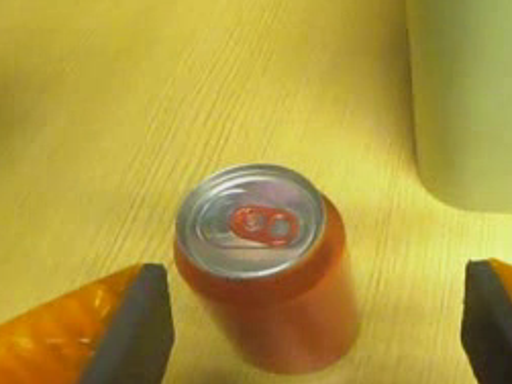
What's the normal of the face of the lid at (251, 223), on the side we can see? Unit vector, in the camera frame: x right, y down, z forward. x=-0.23, y=-0.43, z=-0.87
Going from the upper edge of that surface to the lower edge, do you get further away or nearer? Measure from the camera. Nearer
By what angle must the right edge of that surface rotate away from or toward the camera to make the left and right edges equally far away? Turn it 15 degrees away from the camera
